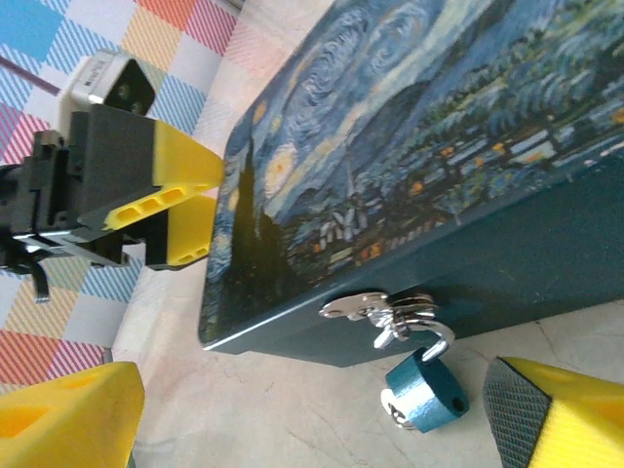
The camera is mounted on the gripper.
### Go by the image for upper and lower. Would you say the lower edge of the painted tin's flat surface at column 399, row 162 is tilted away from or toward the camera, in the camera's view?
Toward.

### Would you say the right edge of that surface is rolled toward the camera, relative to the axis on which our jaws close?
Yes.

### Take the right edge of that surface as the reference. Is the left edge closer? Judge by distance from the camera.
No.

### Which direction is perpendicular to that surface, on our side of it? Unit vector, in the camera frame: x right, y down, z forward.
[-0.78, -0.31, -0.54]

